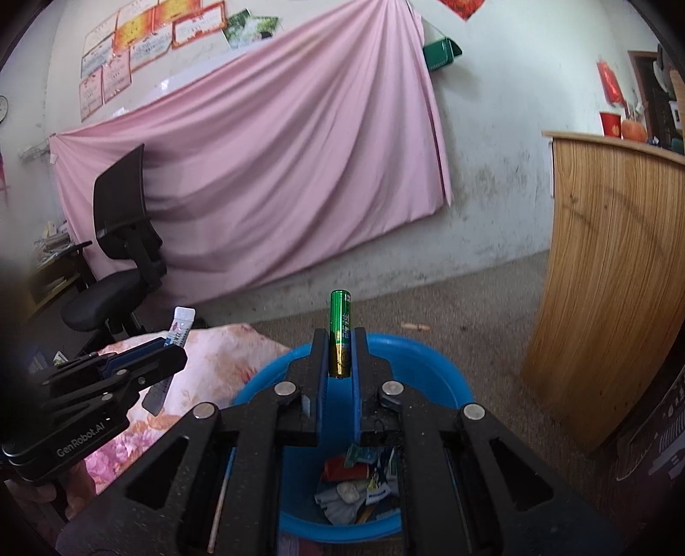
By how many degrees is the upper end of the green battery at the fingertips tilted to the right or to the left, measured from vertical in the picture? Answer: 1 degree left
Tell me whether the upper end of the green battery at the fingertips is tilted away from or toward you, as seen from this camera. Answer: away
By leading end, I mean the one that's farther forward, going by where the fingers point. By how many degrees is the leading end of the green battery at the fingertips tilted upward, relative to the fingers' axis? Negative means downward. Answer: 42
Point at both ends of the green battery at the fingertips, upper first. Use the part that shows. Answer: (339, 290) and (341, 378)
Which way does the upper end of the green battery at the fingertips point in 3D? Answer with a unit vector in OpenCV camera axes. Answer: [-0.02, -0.85, 0.53]
